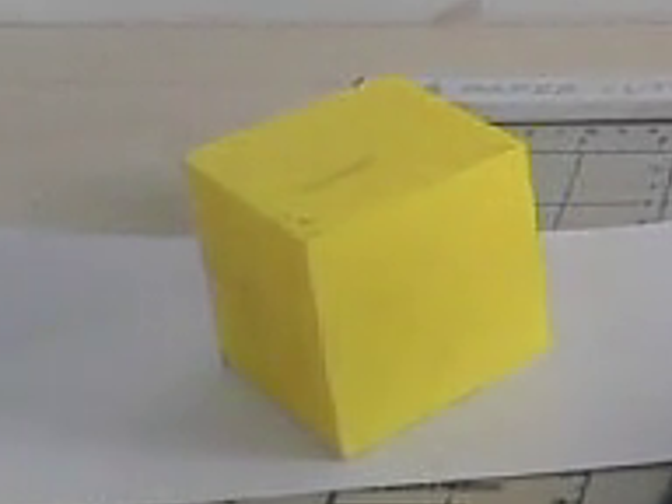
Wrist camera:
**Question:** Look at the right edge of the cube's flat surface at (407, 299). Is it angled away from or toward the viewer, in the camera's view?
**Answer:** away

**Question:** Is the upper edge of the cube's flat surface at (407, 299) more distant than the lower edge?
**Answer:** no

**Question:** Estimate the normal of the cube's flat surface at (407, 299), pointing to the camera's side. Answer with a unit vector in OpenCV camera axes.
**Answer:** [0.50, 0.38, -0.78]

